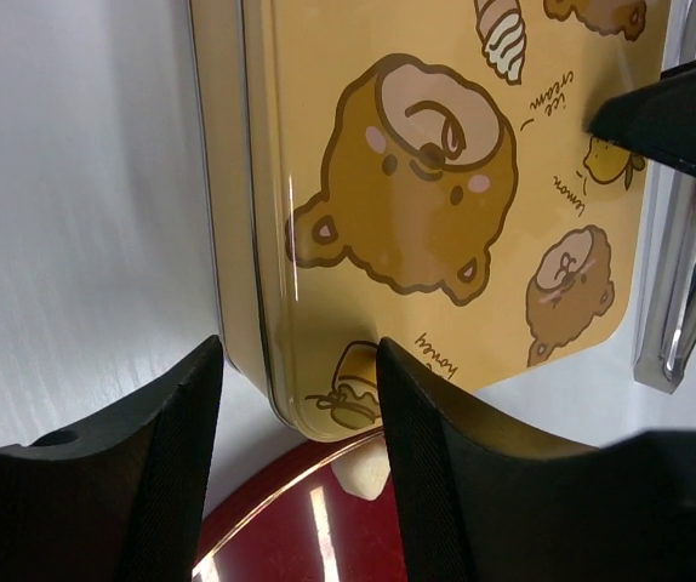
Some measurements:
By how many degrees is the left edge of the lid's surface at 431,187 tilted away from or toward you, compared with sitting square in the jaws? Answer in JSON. {"direction": "toward", "degrees": 28}
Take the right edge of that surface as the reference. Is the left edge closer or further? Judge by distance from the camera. Closer.
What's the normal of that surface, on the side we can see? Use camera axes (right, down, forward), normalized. (0.54, 0.21, -0.81)
